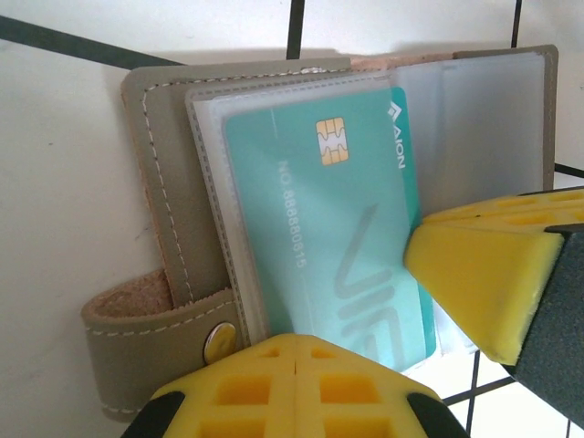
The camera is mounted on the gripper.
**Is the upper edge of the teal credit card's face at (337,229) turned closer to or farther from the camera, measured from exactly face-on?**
closer

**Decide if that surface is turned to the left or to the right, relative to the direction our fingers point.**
right

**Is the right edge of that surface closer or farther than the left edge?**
farther

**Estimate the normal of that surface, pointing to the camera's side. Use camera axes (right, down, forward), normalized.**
(0.50, 0.09, -0.86)

